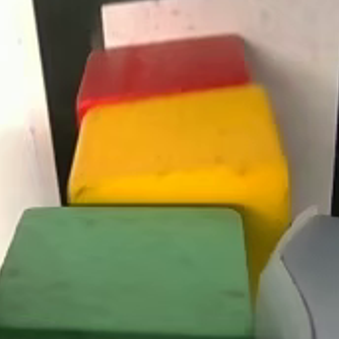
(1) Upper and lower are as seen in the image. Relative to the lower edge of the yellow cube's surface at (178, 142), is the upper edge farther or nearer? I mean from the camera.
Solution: Farther
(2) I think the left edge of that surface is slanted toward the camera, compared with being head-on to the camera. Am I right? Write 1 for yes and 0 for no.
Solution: 0
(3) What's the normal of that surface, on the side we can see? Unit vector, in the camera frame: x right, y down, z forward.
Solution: [-0.08, -0.89, -0.44]
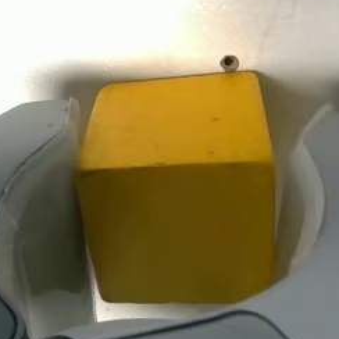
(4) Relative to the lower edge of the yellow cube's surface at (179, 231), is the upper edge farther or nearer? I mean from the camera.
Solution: Nearer
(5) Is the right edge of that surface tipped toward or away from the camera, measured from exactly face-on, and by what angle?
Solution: Toward by 1°
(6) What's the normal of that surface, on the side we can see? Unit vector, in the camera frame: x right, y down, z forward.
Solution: [-0.03, 0.50, -0.87]
